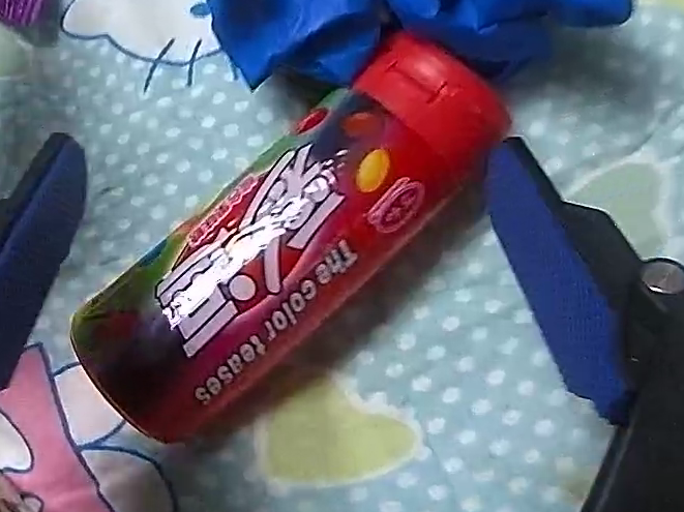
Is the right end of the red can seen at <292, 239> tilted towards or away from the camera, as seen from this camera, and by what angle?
3° away
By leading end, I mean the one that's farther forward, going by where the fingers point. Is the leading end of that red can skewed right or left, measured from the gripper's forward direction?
Right
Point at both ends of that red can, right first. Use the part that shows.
<466, 64> and <106, 398>
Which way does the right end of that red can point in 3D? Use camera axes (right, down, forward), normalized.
x=0.71, y=-0.70, z=0.08
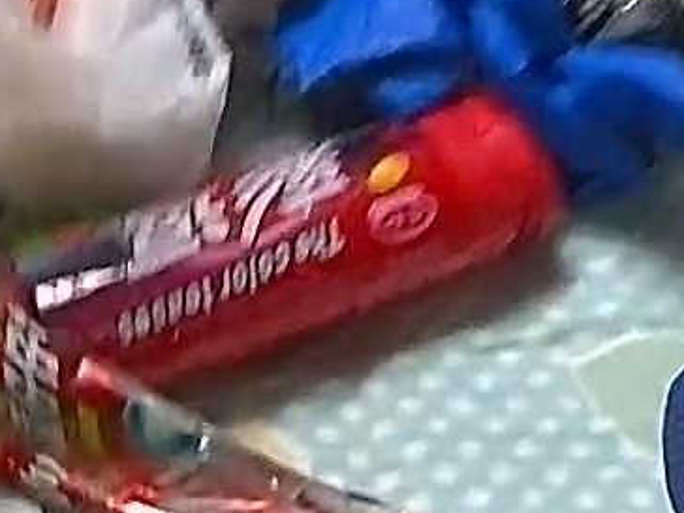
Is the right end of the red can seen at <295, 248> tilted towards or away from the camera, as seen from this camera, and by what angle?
18° away
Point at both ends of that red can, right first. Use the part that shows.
<548, 152> and <39, 338>
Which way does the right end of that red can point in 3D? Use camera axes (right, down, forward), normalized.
x=0.89, y=-0.33, z=0.32
